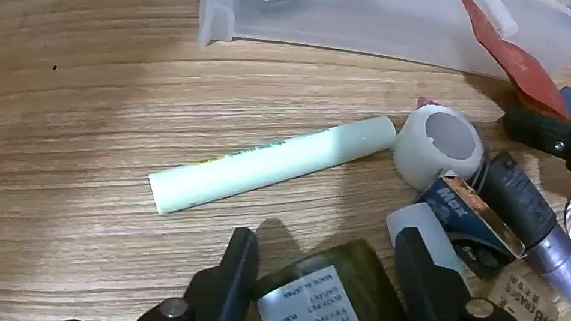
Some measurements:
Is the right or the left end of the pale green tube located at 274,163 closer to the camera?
Left.
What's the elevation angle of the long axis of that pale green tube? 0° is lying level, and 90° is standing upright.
0°.
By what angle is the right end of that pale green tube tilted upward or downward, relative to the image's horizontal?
Up by 16°.
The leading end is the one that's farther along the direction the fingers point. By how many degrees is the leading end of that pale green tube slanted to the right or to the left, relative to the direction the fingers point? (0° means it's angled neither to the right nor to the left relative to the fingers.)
Right by 60°.
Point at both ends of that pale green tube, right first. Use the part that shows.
395,128 and 153,199
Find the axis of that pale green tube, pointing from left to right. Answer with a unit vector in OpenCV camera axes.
x=0.90, y=-0.26, z=0.35
